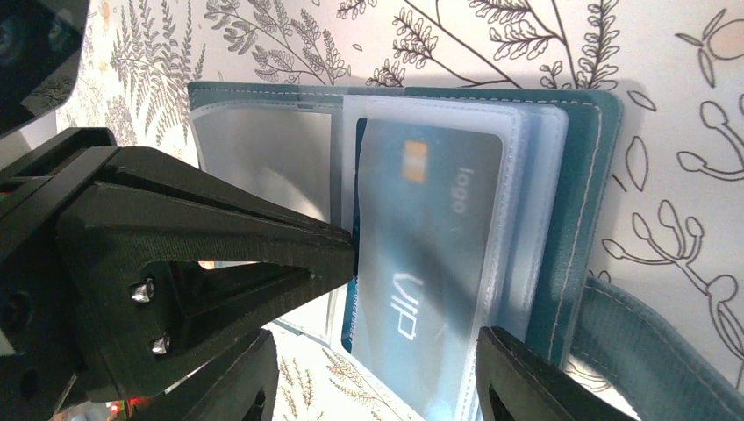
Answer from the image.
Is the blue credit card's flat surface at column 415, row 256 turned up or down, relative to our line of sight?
down
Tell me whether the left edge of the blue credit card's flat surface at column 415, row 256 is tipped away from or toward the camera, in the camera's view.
away
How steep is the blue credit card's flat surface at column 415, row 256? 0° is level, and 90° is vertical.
6 degrees
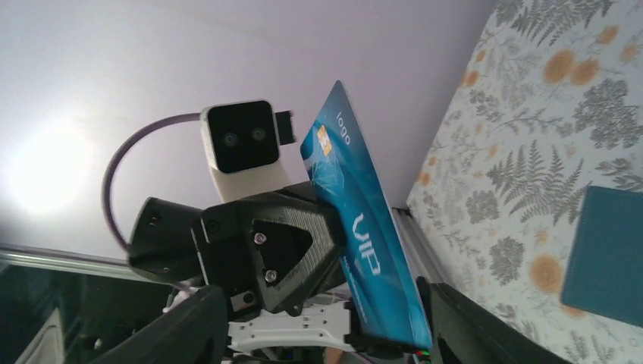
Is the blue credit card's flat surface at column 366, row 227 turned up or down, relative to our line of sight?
down
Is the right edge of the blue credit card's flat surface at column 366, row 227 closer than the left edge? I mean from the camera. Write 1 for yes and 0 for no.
1
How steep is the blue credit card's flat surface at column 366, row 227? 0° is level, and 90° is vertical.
25 degrees
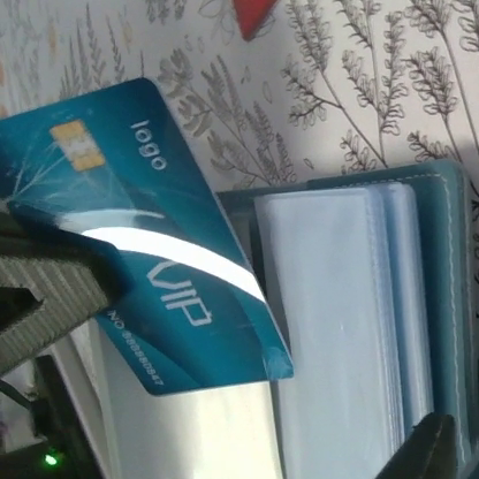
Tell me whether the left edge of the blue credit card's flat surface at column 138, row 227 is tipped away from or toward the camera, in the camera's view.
away
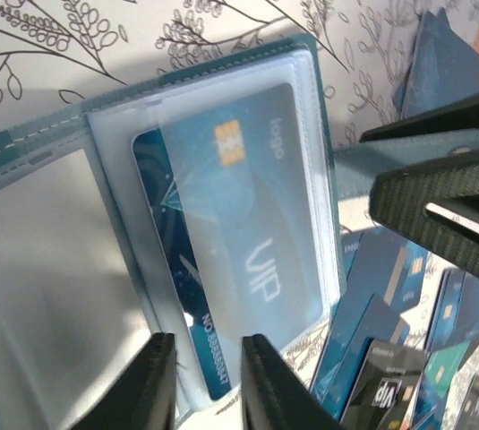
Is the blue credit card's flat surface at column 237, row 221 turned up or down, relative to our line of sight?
down
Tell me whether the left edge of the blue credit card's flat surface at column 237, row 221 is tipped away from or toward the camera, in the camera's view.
toward
